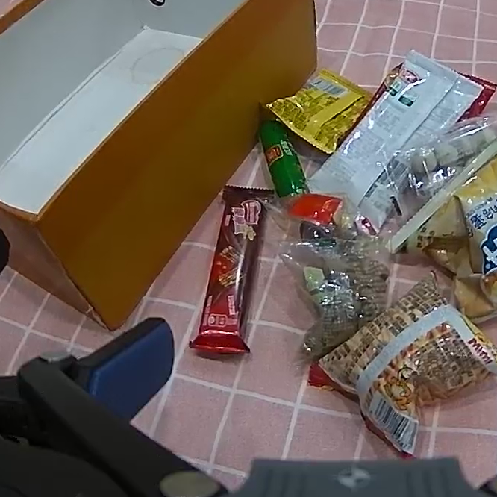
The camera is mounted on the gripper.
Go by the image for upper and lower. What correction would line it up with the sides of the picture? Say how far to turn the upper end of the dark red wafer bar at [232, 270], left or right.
turn it left by 12 degrees
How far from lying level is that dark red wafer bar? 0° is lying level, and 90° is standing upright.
3 degrees
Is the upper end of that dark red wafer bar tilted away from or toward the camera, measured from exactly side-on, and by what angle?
away from the camera by 33 degrees
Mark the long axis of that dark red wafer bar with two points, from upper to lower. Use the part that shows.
[251, 186] and [216, 354]
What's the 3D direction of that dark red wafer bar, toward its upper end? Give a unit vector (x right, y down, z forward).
(0.16, -0.80, 0.57)
